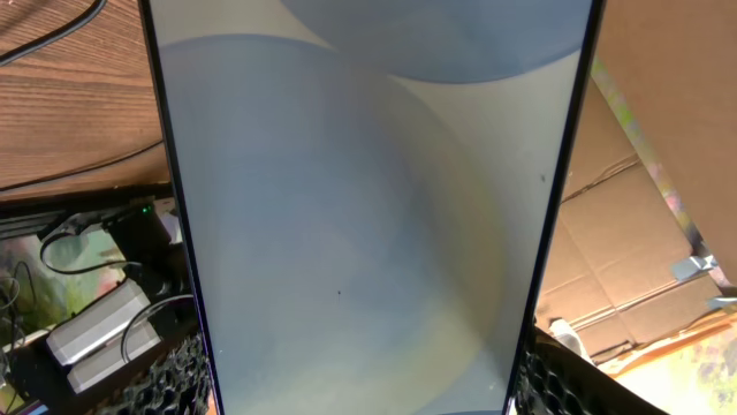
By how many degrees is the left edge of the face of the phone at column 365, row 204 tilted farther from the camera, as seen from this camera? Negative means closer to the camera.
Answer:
0
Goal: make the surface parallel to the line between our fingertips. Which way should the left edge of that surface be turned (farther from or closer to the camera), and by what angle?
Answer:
0°
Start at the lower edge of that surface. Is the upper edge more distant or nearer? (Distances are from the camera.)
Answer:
Nearer
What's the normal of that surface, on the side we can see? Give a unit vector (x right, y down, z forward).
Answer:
[0.00, 0.35, -0.94]
